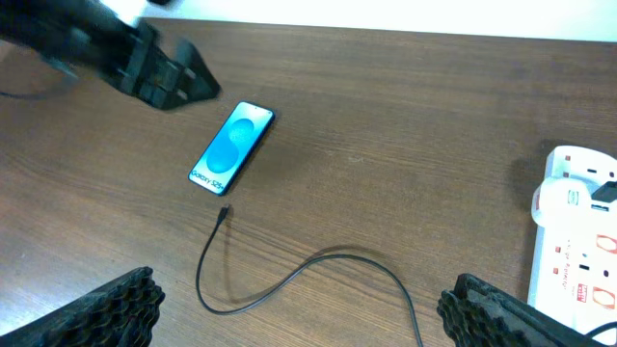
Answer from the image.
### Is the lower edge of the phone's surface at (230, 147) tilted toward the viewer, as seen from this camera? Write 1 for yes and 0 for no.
1

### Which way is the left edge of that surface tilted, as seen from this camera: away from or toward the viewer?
Away

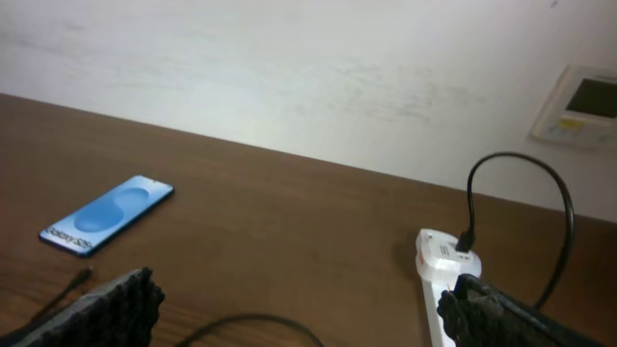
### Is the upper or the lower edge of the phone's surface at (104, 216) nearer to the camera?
Lower

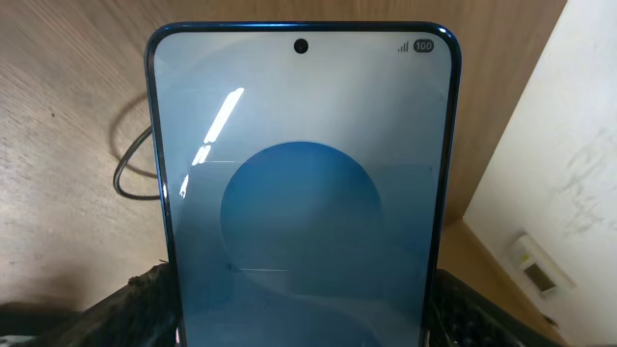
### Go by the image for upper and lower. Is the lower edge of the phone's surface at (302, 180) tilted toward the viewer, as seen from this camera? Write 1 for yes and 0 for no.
0

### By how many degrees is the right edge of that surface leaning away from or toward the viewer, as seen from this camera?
4 degrees toward

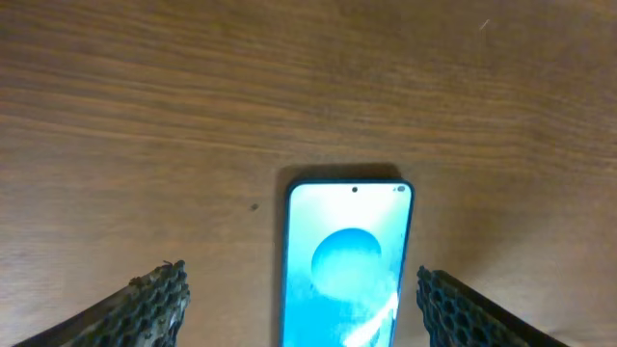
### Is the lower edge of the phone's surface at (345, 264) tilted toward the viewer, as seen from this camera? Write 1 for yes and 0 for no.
0

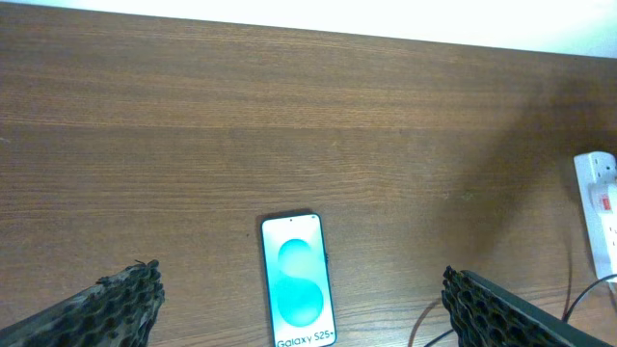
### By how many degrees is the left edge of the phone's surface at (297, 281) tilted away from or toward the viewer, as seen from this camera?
11 degrees toward

